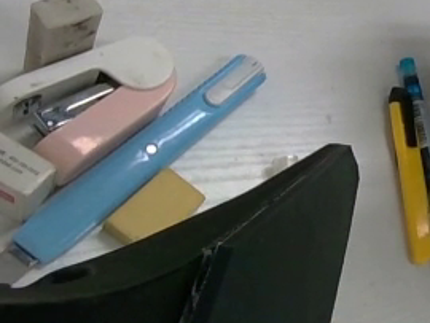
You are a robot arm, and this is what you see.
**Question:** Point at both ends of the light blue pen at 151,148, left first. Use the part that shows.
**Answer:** 23,254 and 258,60

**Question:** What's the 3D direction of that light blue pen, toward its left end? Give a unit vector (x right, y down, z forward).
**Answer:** [-0.65, 0.65, -0.38]

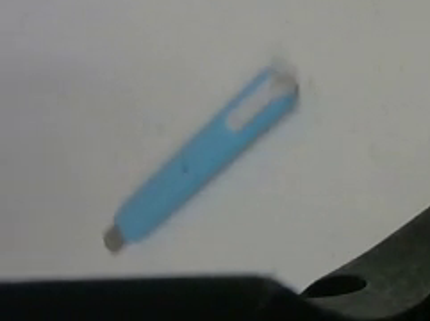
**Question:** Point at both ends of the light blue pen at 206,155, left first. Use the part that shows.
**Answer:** 106,247 and 293,74

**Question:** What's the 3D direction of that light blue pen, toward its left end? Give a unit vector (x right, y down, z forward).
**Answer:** [-0.52, 0.52, 0.68]

